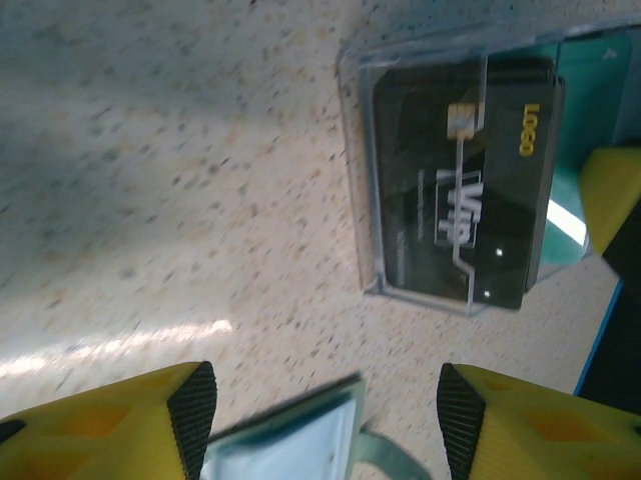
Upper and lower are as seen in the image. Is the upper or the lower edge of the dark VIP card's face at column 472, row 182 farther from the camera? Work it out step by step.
Normal (right, down, forward): x=-0.49, y=0.44, z=-0.75
Result: the lower edge
